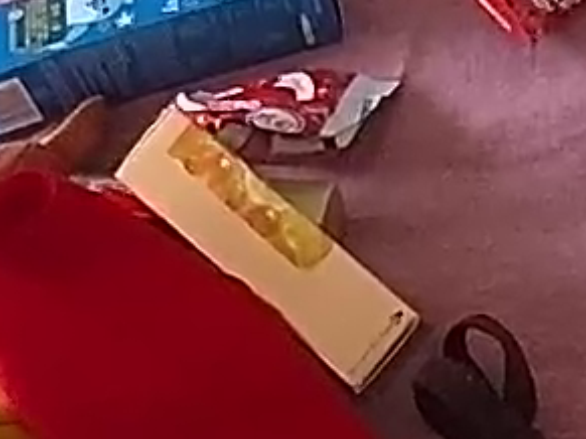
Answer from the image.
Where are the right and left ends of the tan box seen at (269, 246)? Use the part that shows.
(392, 358) and (146, 133)
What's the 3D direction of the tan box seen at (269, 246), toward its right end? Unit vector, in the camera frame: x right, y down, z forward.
(0.71, 0.64, -0.31)
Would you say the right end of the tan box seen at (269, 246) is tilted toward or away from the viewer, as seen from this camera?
toward the viewer
